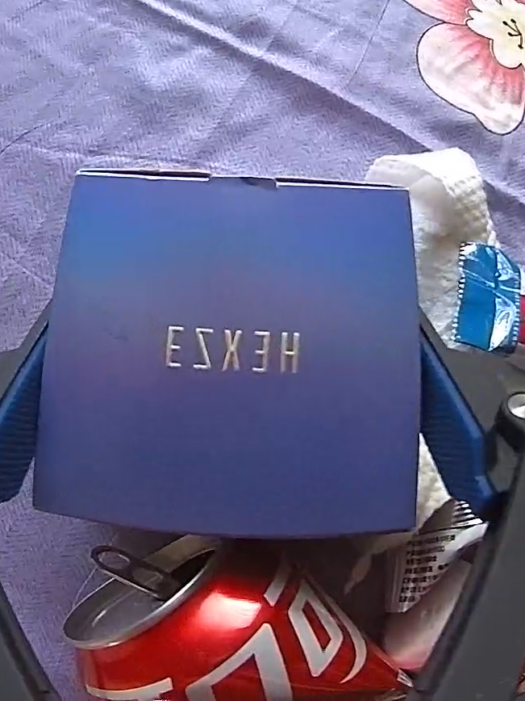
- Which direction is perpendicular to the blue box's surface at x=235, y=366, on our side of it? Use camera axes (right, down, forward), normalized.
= (0.04, -0.13, -0.99)
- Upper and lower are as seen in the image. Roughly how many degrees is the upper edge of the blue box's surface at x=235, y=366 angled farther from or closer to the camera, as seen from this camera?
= 6 degrees farther from the camera
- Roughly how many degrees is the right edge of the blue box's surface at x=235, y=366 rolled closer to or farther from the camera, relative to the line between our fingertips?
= 2 degrees closer to the camera
